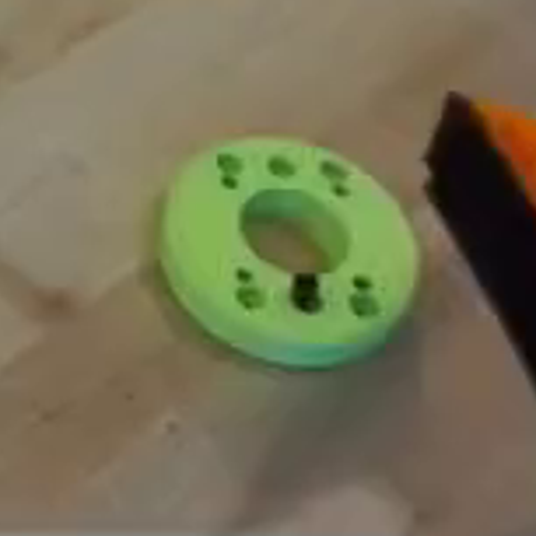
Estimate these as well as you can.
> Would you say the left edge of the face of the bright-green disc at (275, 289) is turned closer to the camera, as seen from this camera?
Yes.
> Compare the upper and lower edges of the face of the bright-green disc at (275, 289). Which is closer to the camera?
Lower.
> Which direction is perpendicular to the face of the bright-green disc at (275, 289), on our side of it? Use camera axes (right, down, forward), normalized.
[0.27, -0.54, -0.79]
